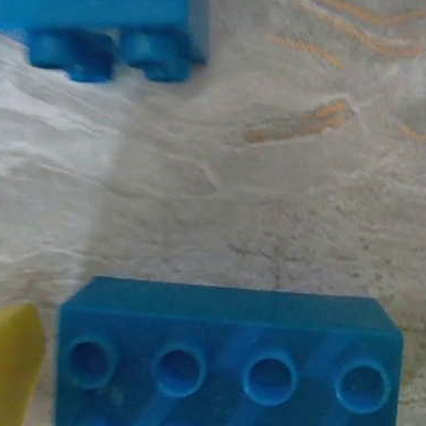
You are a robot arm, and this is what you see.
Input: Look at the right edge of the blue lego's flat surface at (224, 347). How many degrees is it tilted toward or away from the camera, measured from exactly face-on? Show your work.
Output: Normal (right, down, forward): [-0.09, 0.14, -0.99]
Result: 4° toward
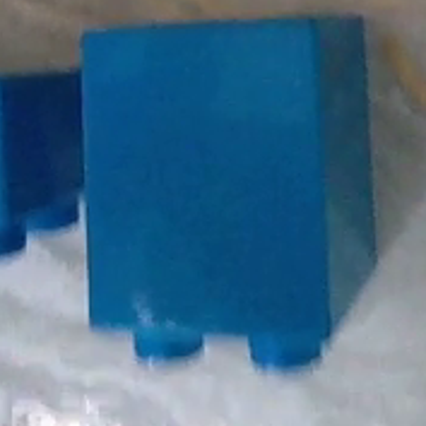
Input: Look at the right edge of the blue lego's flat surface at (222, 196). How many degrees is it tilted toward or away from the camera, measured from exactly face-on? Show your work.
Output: Normal (right, down, forward): [-0.32, 0.22, -0.92]
Result: 19° toward
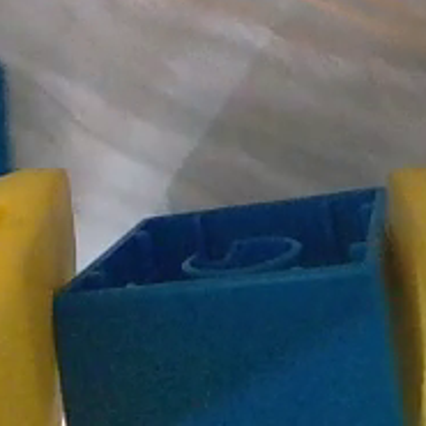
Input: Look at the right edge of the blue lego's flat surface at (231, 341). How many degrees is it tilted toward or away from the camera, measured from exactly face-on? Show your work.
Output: Normal (right, down, forward): [-0.17, 0.32, -0.93]
Result: 10° toward
